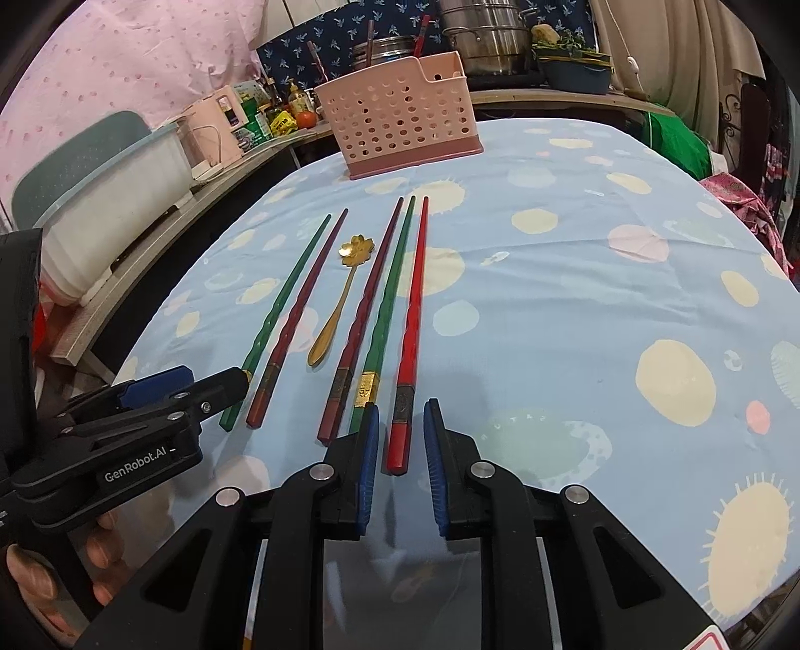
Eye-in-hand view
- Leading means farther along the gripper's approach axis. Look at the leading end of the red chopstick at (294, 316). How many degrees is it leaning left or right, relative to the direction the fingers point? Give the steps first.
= Ends: upper (347, 208); lower (251, 428)
Axis, lower to upper (right, down, forward): x=0.09, y=-0.72, z=0.69
Fingers: x=0.01, y=-0.22, z=0.98
Result: right by 6 degrees
